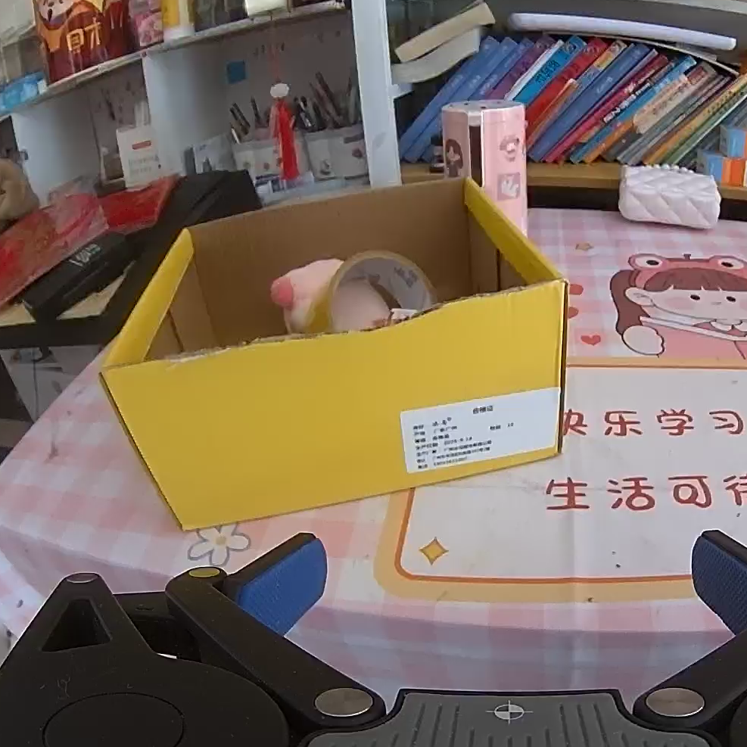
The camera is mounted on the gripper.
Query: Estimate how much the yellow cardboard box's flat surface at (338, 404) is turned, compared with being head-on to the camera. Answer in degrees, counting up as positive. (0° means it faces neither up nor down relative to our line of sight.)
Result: -36
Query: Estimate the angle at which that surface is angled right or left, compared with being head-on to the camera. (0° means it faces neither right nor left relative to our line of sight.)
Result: 4° right
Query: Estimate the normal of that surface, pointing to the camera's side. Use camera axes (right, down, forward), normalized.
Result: x=0.10, y=0.54, z=-0.83
